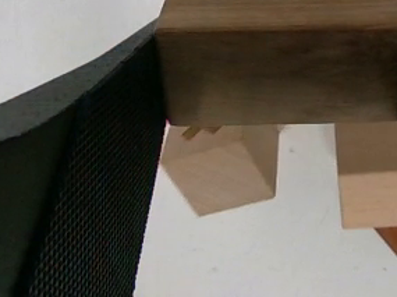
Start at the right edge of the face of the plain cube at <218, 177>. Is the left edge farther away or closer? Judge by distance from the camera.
Farther away
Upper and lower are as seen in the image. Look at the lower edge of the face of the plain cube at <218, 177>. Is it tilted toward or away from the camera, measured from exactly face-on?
Away from the camera
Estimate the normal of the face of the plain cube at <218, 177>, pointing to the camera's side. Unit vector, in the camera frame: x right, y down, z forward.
x=-0.15, y=0.72, z=-0.68
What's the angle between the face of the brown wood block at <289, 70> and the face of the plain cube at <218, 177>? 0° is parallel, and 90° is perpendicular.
1°
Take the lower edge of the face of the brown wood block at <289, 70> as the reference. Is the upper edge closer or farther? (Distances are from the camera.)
Closer
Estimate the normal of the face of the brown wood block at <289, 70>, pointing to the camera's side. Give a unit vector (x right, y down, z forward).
x=-0.13, y=0.71, z=-0.70
